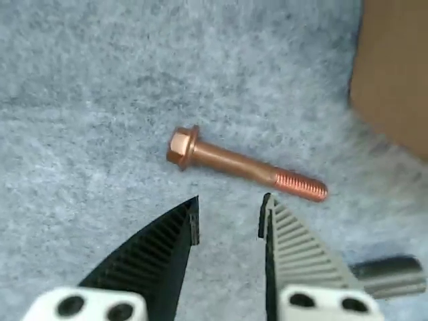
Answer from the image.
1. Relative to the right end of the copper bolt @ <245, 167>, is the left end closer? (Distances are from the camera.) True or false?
True
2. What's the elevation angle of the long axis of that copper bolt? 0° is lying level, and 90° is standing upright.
0 deg
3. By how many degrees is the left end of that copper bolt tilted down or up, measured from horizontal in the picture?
18 deg up
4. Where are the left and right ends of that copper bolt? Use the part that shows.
<169, 142> and <327, 194>
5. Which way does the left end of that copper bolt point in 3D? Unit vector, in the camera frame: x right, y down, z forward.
[-0.94, -0.31, -0.13]
